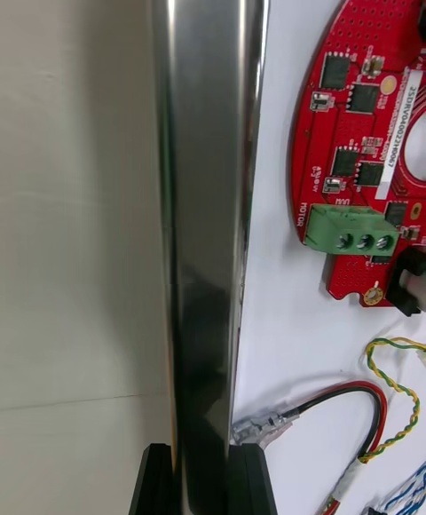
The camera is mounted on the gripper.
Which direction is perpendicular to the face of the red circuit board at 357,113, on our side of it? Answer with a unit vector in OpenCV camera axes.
(0.22, 0.38, -0.90)
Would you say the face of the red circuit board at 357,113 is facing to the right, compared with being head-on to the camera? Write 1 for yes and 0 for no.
1
